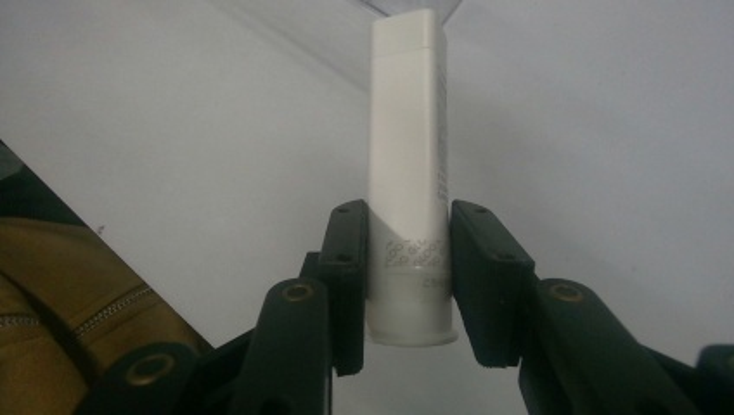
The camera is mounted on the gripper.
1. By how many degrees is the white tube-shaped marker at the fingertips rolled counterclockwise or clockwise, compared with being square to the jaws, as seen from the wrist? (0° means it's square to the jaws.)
Counterclockwise by 1°.
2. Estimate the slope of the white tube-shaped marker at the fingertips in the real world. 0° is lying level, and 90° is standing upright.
3°.
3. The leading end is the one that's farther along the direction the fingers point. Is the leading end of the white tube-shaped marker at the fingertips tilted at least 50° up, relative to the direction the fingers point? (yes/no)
Yes.
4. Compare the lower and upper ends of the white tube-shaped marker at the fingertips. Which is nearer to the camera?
Lower.
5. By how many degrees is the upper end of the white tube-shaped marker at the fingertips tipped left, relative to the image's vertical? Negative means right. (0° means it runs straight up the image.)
1
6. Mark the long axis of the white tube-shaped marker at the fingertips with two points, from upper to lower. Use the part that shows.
(x=404, y=10) and (x=410, y=345)
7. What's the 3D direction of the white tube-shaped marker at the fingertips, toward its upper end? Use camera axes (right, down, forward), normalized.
(-0.01, -0.99, 0.10)
